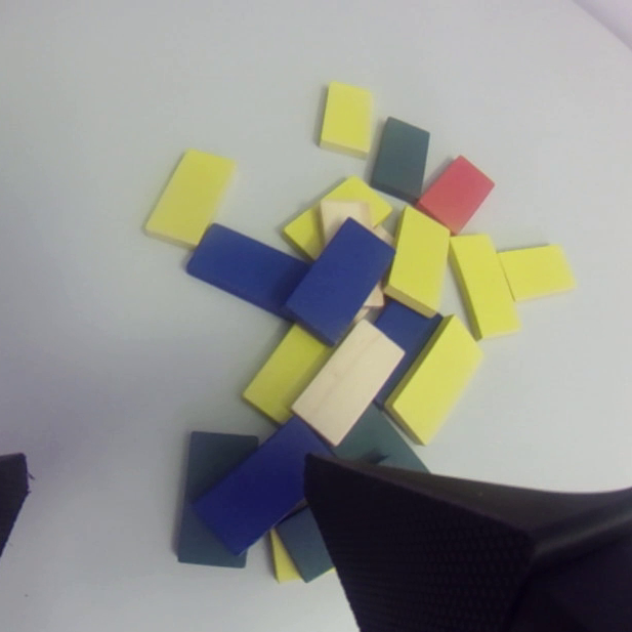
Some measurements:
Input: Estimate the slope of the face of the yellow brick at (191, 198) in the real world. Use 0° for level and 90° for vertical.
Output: 0°
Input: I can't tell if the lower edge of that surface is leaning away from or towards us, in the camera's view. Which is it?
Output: towards
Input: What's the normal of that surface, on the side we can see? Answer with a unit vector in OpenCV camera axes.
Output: x=0.18, y=-0.35, z=-0.92
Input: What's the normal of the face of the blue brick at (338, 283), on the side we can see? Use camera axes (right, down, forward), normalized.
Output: x=0.22, y=-0.27, z=-0.94
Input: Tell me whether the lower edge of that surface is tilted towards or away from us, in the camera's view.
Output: towards
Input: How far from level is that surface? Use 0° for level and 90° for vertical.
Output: 5°
